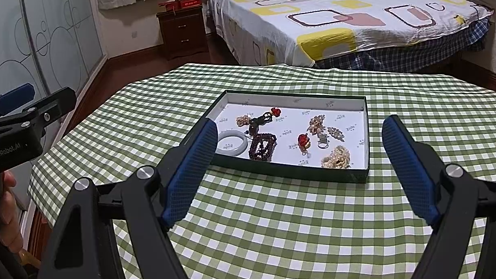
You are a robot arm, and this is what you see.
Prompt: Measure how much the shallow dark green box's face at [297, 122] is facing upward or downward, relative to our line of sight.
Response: up by 52 degrees

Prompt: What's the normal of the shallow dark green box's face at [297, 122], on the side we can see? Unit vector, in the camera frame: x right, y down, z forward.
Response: x=-0.17, y=-0.75, z=-0.64

